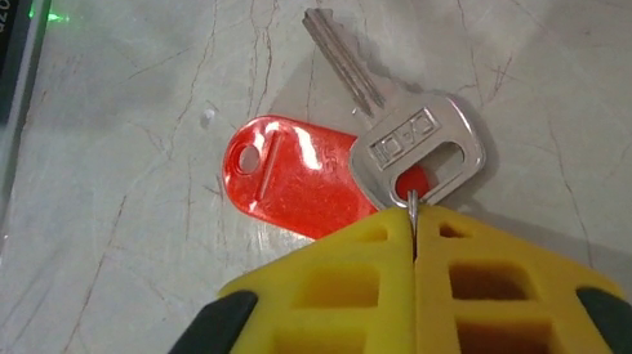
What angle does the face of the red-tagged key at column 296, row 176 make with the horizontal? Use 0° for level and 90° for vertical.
1 degree
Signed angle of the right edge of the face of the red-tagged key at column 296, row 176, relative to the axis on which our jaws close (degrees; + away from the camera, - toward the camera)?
-20
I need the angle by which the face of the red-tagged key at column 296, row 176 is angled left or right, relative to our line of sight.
left by 32 degrees
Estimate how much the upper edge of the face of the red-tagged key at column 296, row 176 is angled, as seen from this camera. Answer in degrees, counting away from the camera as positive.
7
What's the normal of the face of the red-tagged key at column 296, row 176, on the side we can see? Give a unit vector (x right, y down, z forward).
x=-0.50, y=-0.11, z=-0.86
